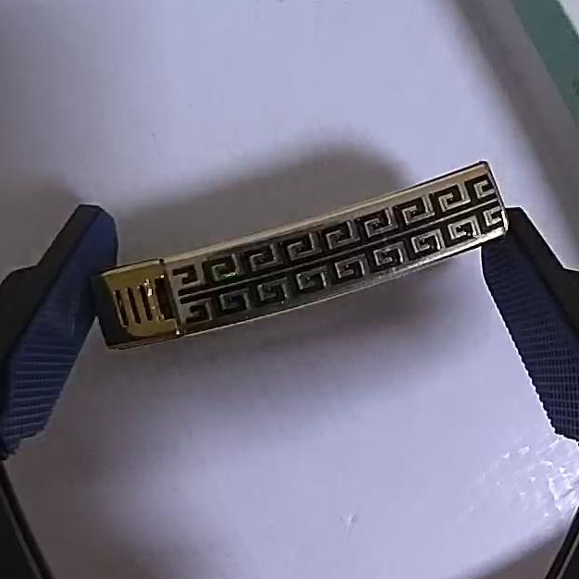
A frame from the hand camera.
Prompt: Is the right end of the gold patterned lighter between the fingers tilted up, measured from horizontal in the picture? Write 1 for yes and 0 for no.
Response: 1

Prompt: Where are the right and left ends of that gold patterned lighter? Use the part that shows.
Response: 500,197 and 98,315

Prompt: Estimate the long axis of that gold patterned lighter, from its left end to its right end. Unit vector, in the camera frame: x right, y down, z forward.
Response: [0.96, -0.29, -0.02]

